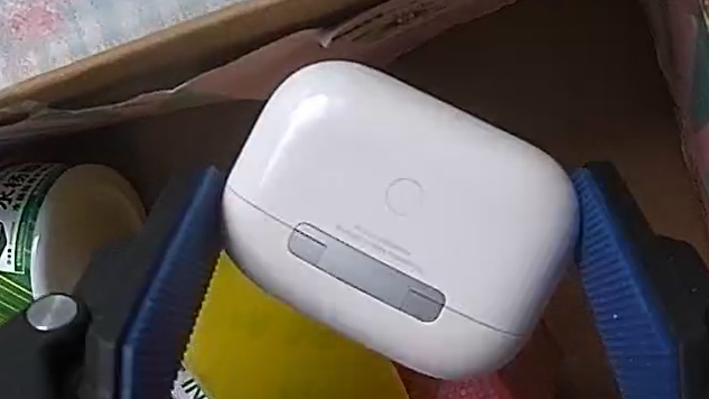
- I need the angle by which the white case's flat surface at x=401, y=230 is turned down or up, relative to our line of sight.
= Up by 4°.
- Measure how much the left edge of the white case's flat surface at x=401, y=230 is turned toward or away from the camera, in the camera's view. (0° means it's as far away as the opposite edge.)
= Away by 6°.
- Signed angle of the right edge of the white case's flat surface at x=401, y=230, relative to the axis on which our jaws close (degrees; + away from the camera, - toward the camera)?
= -7
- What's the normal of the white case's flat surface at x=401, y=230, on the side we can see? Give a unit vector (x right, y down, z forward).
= (-0.17, -0.11, -0.98)
